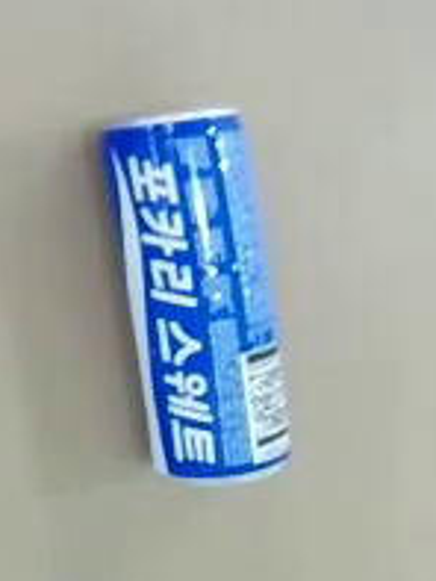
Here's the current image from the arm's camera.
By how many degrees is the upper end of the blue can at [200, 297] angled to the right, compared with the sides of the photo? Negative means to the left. -8
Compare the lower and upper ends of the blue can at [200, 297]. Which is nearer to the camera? Upper.
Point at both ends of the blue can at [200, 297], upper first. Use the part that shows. [172, 114] and [221, 482]
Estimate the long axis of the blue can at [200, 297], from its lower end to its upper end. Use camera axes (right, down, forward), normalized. (-0.10, -0.98, -0.15)
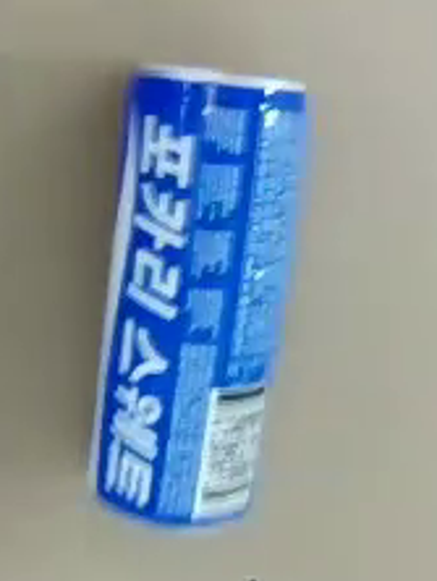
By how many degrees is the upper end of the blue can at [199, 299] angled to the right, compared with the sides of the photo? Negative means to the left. 6
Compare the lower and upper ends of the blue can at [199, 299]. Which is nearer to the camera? Upper.
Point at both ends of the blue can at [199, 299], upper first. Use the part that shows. [220, 71] and [169, 526]
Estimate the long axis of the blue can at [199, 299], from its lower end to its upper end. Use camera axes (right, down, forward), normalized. (0.12, -0.97, -0.22)
